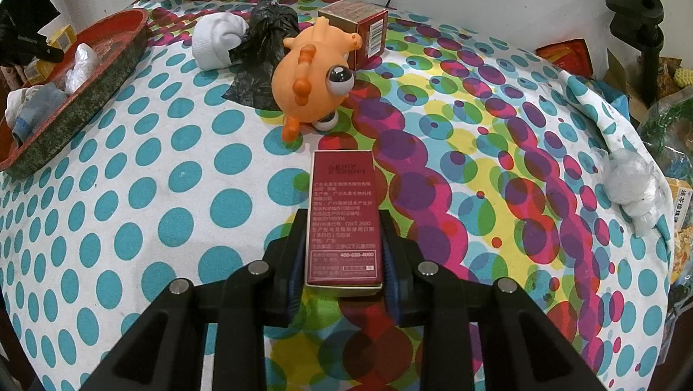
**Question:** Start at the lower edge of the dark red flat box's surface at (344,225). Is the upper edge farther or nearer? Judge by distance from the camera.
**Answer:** Farther.

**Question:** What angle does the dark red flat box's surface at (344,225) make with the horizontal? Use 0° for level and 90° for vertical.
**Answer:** 2 degrees.

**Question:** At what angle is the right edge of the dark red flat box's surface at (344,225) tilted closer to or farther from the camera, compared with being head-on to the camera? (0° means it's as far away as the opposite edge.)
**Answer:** 0 degrees.

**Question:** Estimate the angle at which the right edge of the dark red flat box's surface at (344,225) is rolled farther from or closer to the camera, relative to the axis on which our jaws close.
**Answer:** Closer by 1 degree.

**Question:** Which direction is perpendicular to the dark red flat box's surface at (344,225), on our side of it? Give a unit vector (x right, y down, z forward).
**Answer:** (0.00, -0.49, -0.87)

